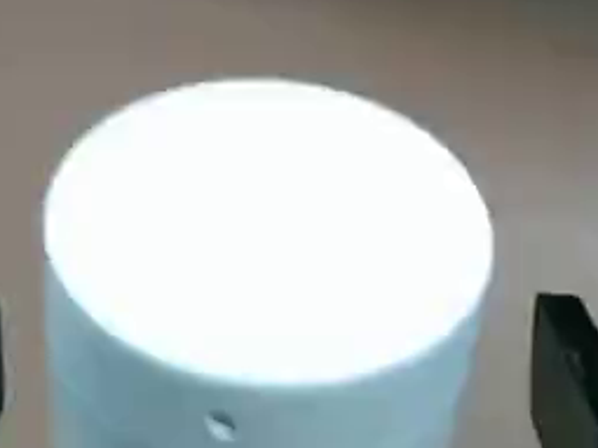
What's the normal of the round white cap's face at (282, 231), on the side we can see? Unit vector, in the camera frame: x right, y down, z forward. (0.08, -0.75, -0.66)
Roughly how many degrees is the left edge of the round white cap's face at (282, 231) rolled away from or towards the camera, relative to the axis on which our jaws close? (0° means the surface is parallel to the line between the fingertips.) 6° towards.
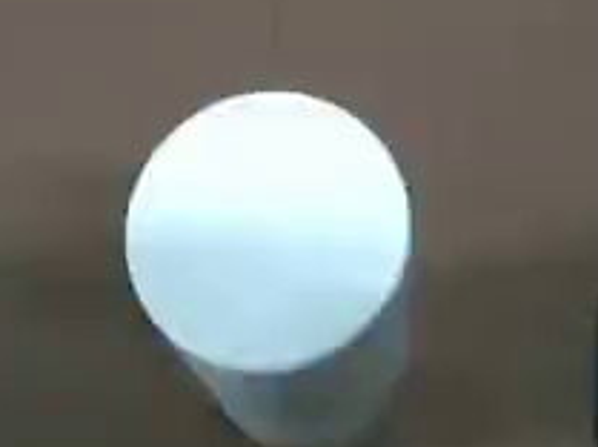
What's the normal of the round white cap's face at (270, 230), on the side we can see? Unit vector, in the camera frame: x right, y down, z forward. (-0.08, -0.30, -0.95)
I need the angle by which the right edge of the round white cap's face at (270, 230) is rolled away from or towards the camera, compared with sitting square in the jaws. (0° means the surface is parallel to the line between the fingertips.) 2° towards.
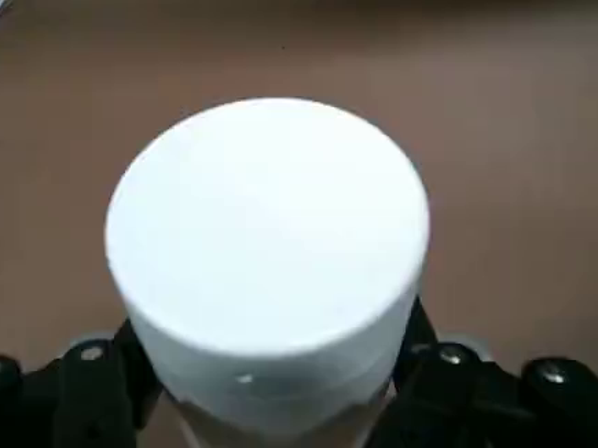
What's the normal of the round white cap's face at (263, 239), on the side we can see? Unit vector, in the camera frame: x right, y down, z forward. (-0.01, -0.54, -0.84)
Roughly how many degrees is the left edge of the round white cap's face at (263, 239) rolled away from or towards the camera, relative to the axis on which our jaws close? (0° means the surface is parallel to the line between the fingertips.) 2° towards.
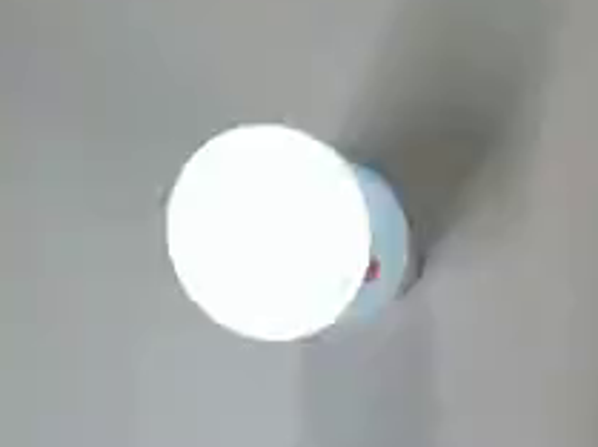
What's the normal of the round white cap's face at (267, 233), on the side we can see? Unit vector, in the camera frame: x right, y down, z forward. (-0.19, -0.03, -0.98)
